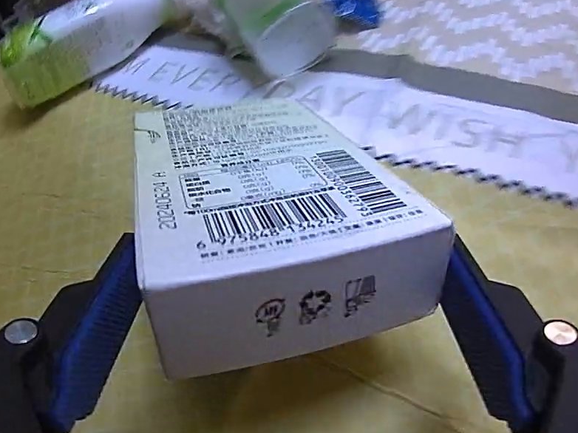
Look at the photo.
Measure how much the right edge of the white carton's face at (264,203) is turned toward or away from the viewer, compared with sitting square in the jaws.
1 deg toward the viewer
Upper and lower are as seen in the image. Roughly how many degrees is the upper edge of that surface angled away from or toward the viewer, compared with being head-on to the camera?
55 deg away from the viewer
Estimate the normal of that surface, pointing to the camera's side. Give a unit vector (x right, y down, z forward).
[-0.02, -0.81, -0.59]
